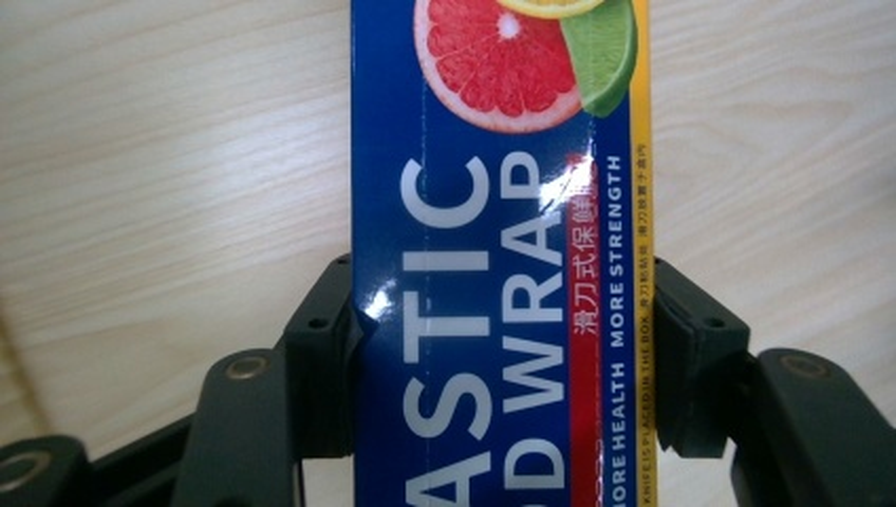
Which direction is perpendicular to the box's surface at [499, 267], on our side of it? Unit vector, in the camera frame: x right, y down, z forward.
x=0.00, y=-0.07, z=-1.00
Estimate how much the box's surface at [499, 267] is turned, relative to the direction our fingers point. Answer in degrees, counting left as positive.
0
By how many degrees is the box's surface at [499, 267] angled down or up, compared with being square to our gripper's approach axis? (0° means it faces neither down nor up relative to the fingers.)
Up by 21°
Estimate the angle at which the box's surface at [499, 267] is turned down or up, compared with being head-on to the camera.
Up by 2°
